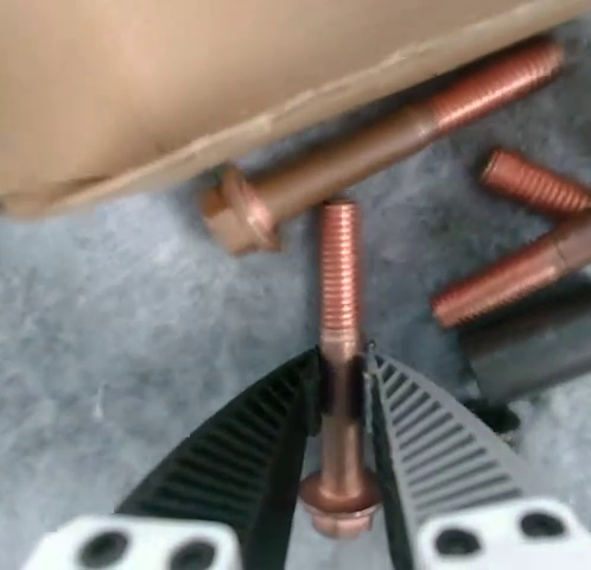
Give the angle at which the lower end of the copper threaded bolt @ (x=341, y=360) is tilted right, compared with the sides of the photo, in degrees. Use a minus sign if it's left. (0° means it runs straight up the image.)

0

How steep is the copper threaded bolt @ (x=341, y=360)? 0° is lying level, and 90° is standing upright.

7°

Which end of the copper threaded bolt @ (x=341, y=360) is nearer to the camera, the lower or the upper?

the upper end

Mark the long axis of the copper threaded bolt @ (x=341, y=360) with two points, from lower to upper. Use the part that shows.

(x=342, y=537) and (x=341, y=200)

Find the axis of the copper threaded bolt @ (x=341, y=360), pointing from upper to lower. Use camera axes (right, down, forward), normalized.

[0.02, 0.99, 0.13]

